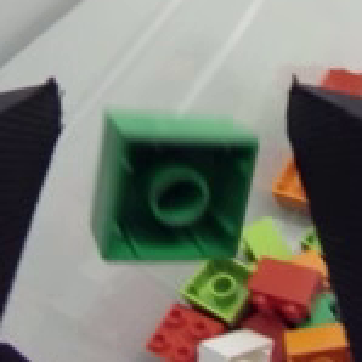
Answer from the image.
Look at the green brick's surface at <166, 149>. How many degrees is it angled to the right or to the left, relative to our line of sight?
18 degrees right.

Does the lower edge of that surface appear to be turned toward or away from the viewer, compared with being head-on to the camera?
Away.

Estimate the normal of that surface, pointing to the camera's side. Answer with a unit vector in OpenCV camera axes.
[0.30, 0.48, -0.83]

